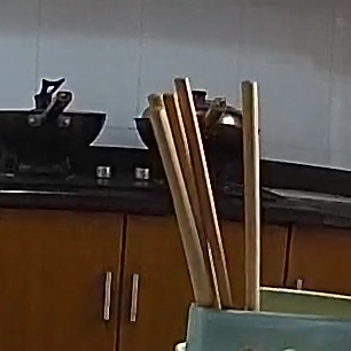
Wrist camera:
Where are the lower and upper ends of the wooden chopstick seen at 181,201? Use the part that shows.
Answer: 206,308 and 154,95
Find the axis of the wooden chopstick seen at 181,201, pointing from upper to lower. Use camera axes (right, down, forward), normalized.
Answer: [0.21, 0.89, 0.42]
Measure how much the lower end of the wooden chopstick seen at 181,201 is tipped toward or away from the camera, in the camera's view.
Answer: 27 degrees away
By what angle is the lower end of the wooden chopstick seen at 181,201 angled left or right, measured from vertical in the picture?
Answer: 14 degrees right
